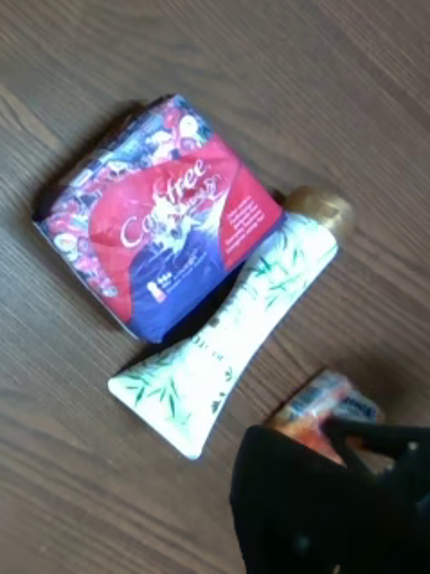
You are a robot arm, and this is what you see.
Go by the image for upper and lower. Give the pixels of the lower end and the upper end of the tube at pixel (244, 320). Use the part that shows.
(155, 431) and (341, 198)
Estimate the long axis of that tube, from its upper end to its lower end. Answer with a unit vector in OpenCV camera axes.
(-0.56, 0.77, -0.29)
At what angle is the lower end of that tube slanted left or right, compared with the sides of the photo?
left by 39 degrees
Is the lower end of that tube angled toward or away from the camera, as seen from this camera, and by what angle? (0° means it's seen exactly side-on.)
toward the camera by 17 degrees
